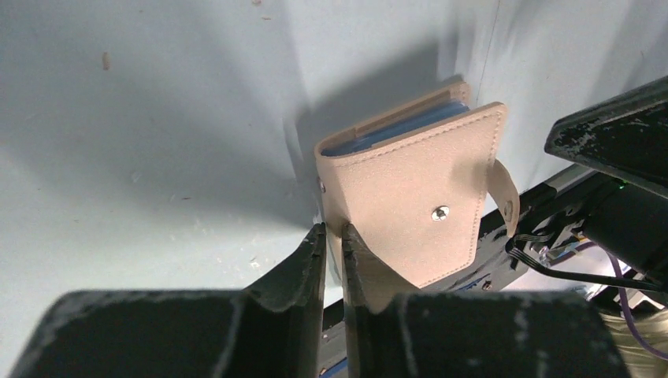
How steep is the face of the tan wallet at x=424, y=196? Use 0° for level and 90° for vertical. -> 9°
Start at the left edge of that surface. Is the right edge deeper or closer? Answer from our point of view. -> deeper
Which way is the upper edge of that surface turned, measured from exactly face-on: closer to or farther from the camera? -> closer to the camera
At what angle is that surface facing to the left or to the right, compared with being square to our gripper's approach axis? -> to the right by 20°
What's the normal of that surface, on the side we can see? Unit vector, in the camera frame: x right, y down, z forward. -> [0.33, 0.59, -0.73]
